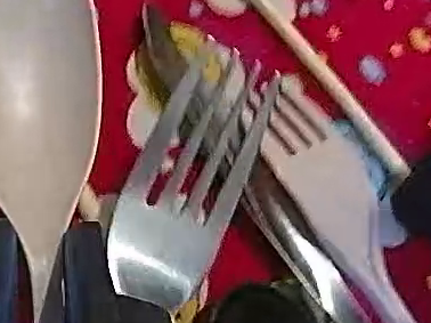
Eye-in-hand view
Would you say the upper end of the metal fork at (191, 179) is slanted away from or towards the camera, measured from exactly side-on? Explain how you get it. Ends: upper (243, 57); lower (136, 298)
Axis, lower to upper (right, down, forward): [0.32, -0.76, 0.57]
Result: away
